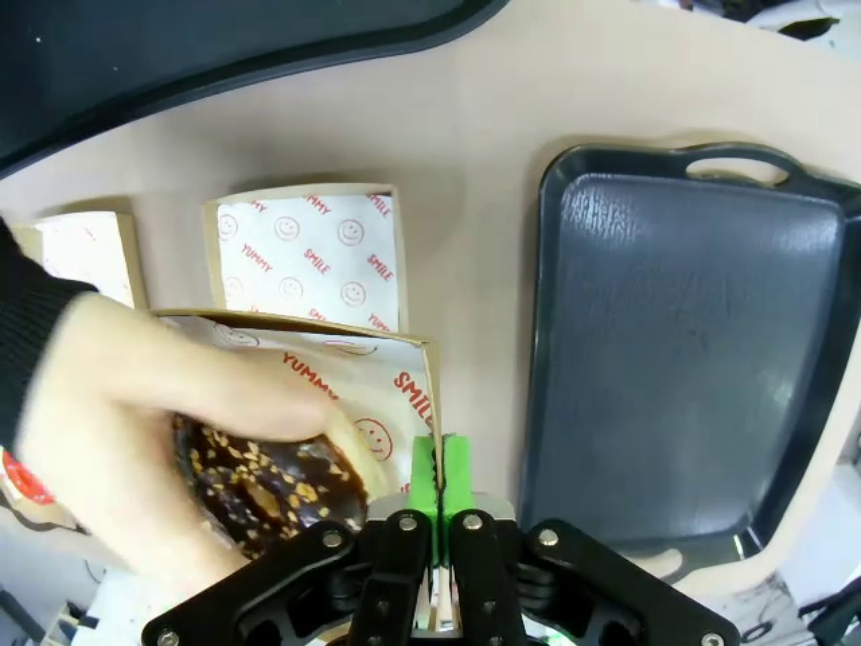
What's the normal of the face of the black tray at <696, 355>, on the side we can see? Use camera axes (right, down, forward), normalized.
[-0.05, 0.40, -0.92]
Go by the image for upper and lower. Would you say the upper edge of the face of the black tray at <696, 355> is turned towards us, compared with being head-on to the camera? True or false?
true
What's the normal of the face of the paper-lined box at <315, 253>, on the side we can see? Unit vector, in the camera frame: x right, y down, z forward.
[-0.07, 0.38, -0.92]
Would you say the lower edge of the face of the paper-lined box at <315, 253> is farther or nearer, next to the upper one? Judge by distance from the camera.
farther
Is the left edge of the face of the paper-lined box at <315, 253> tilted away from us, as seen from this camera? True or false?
true
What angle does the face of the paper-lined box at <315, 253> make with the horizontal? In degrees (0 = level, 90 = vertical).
2 degrees
